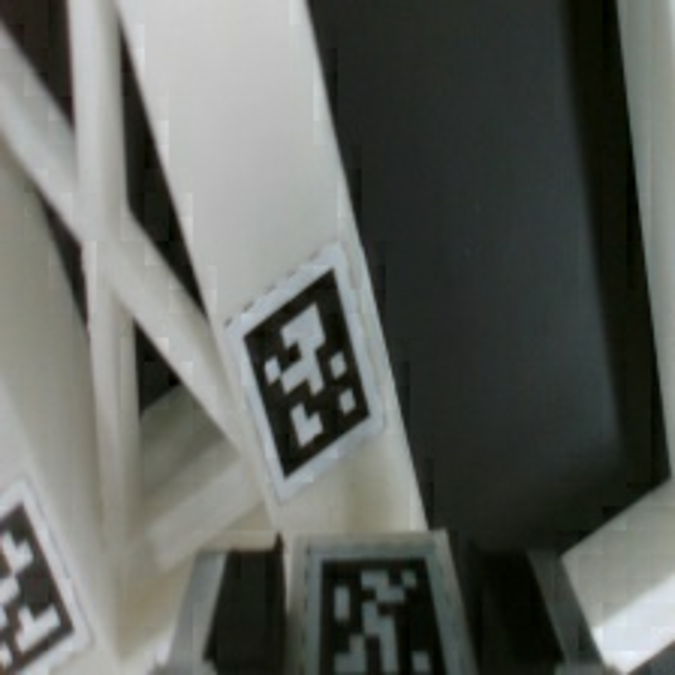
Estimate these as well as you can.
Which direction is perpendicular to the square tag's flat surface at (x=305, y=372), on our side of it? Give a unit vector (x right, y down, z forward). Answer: x=0.05, y=0.34, z=-0.94
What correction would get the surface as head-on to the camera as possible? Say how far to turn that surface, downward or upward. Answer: Turn it up by 22 degrees.
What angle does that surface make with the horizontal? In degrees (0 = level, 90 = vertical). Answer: 1 degree.
